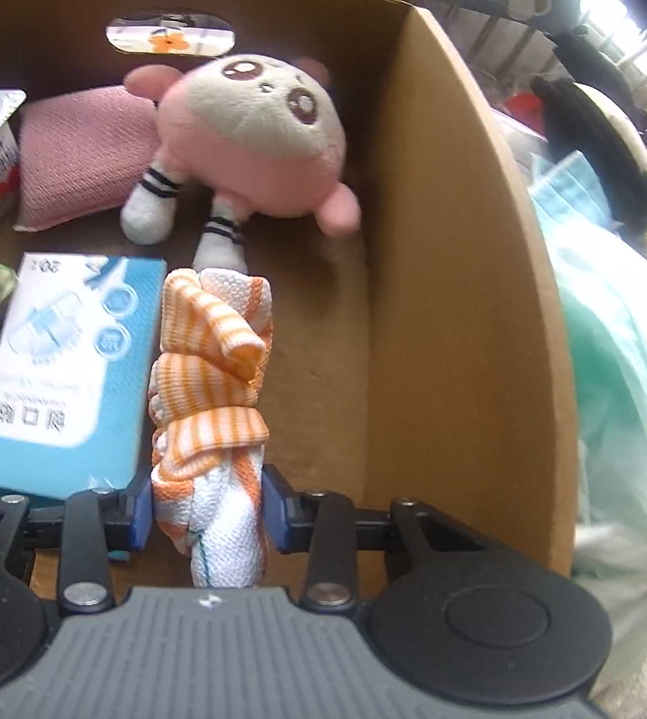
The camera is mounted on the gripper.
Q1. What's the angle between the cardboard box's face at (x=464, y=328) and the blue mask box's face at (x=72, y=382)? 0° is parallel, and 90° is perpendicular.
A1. 85 degrees

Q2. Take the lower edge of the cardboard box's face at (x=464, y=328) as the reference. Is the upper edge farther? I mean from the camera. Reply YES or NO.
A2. YES

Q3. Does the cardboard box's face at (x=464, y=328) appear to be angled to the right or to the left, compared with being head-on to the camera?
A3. left

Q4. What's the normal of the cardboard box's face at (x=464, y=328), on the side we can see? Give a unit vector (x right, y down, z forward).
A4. [-0.93, -0.14, -0.34]

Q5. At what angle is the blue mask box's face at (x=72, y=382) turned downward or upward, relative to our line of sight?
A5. 16 degrees up

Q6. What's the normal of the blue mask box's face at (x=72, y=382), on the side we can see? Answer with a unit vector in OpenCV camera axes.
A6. [0.29, -0.31, -0.91]

